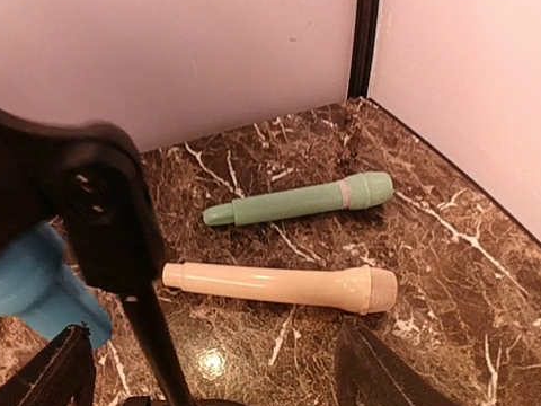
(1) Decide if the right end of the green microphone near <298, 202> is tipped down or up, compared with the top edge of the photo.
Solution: up
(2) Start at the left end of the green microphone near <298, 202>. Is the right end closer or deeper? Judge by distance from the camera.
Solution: deeper
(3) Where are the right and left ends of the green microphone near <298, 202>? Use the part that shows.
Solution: <392, 186> and <203, 216>
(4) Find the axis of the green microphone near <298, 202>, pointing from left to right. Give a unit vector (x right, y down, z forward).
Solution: [0.98, -0.15, 0.10]
